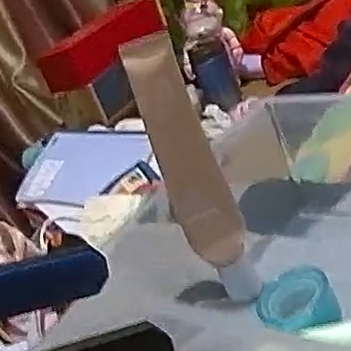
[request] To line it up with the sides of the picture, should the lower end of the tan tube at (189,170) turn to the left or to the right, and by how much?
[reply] Turn it left by 23 degrees
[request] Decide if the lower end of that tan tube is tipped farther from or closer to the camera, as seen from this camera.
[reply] Farther
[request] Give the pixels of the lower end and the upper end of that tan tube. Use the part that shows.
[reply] (251,300) and (139,36)
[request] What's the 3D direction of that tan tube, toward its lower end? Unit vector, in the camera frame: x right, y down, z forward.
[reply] (0.41, 0.86, 0.30)
